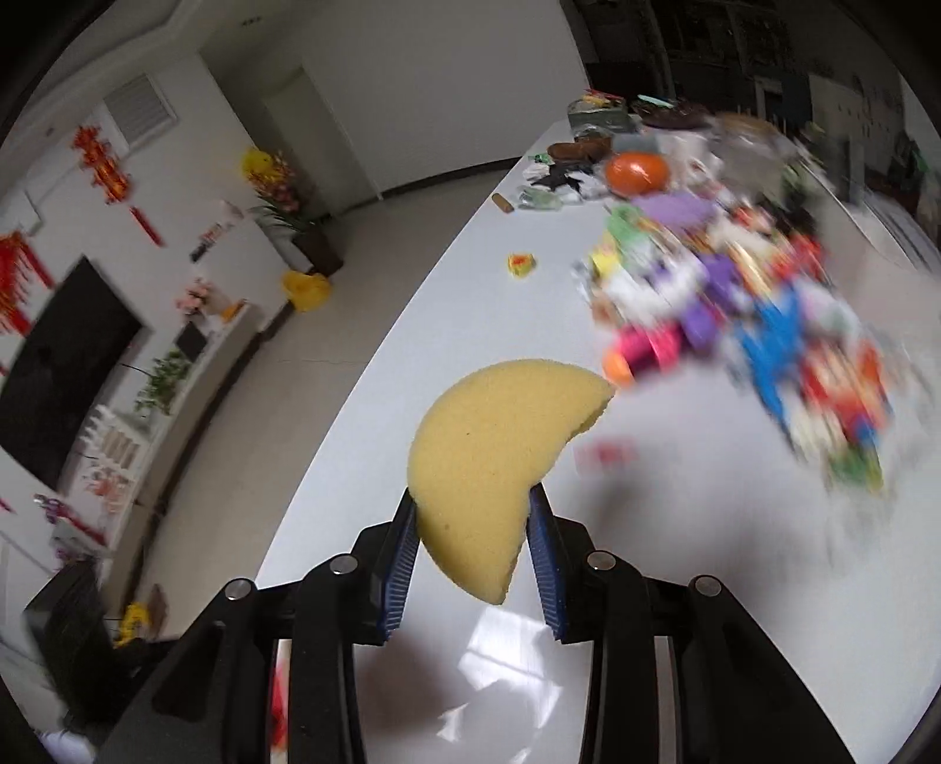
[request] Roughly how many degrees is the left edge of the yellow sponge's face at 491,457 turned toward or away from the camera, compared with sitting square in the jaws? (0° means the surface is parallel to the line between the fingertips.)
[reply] away by 3 degrees
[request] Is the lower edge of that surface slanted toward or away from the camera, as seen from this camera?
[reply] toward
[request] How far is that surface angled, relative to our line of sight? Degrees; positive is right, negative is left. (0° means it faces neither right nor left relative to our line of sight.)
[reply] 0
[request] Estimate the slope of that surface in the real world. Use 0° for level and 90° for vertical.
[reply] 21 degrees
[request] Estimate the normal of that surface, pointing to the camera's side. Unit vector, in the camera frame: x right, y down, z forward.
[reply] (-0.06, -0.48, -0.87)
